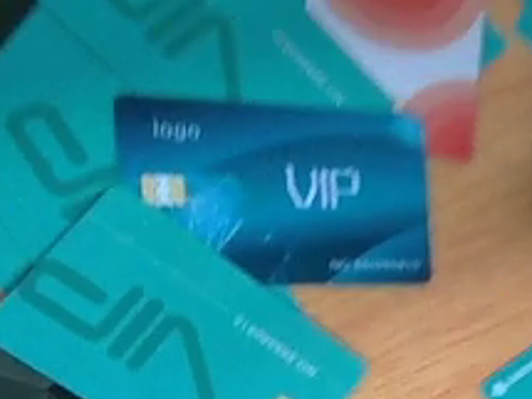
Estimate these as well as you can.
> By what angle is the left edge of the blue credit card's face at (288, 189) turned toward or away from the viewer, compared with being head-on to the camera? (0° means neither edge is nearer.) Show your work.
Normal (right, down, forward): x=0.07, y=-0.18, z=-0.98
Result: 5° toward
